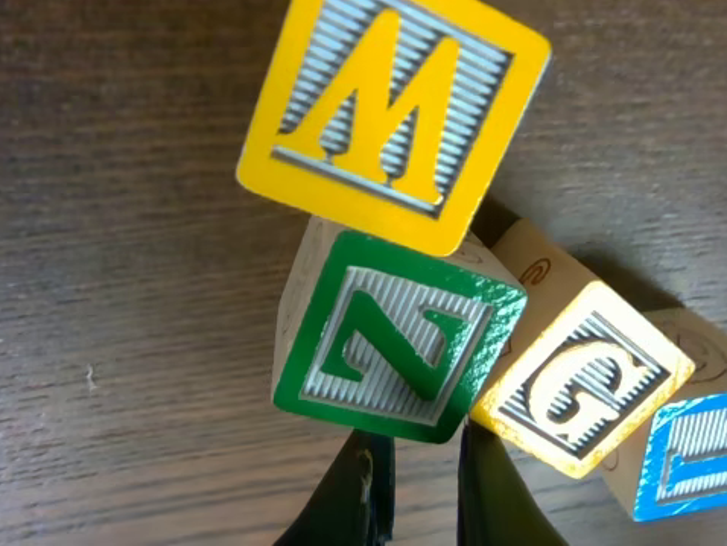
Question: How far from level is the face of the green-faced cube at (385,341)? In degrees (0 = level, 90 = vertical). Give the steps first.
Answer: Normal (right, down, forward): (0.05, 0.34, -0.94)
Up: (0.09, 0.40, -0.91)
Result: 4 degrees

